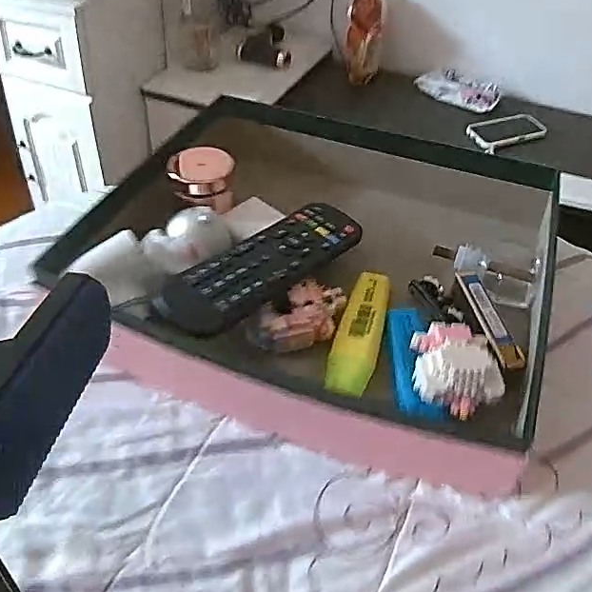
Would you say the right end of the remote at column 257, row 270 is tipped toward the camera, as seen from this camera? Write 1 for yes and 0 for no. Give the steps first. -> Ends: right column 349, row 211; left column 164, row 326
Axis, left to right (right, down, forward): x=0.64, y=-0.47, z=0.60
Result: 0
